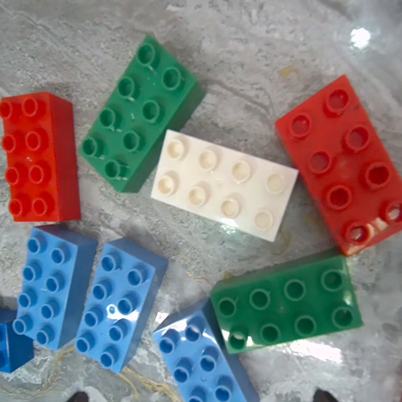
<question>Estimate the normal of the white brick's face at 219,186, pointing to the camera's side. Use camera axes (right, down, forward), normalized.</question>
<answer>(-0.23, 0.00, -0.97)</answer>
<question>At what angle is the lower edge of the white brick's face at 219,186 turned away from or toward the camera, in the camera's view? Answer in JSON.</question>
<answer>{"direction": "toward", "degrees": 3}</answer>
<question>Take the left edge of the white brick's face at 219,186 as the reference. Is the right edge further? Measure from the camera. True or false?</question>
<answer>False</answer>
